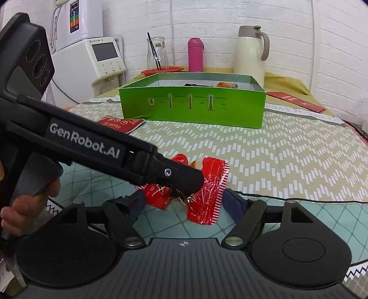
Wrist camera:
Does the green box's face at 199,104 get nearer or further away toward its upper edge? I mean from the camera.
nearer
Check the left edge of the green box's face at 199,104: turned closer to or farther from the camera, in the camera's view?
farther
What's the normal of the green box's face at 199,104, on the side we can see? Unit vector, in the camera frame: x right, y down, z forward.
(-0.25, 0.55, -0.80)
